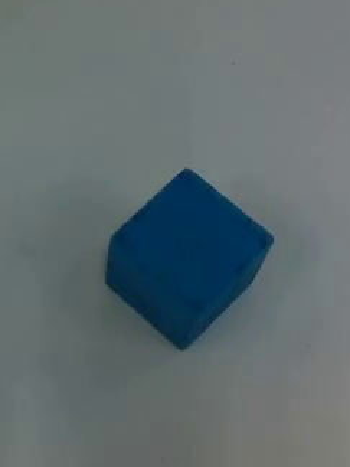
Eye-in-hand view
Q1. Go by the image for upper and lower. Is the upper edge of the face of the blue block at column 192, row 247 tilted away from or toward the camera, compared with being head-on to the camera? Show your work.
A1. Normal (right, down, forward): [0.12, -0.45, -0.88]
Result: Away

